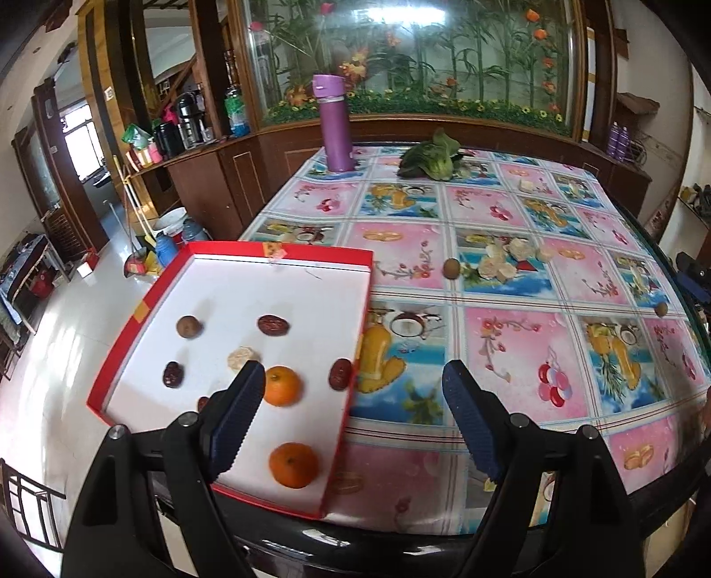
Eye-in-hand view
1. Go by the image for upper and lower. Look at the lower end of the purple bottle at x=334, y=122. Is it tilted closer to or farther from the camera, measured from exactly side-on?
Farther.
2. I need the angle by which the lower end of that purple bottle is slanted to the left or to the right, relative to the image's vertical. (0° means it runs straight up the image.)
8° right.
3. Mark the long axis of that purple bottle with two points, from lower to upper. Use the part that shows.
x=341, y=172 and x=327, y=72
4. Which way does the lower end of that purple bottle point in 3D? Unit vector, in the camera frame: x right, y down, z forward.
x=0.09, y=0.69, z=0.71
